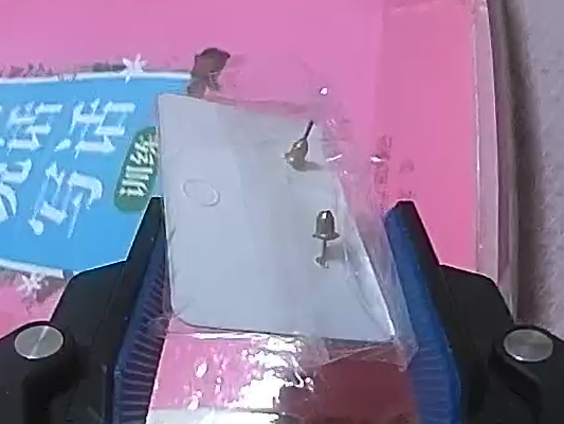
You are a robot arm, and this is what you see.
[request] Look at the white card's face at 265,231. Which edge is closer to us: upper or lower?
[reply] the lower edge
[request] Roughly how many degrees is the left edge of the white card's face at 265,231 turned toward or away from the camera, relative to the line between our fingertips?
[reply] 6 degrees toward the camera
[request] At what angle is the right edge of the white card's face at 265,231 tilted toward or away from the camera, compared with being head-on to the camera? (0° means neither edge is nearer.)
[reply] 7 degrees away from the camera
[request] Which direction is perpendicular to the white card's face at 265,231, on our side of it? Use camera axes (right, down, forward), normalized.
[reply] (0.11, -0.66, -0.74)
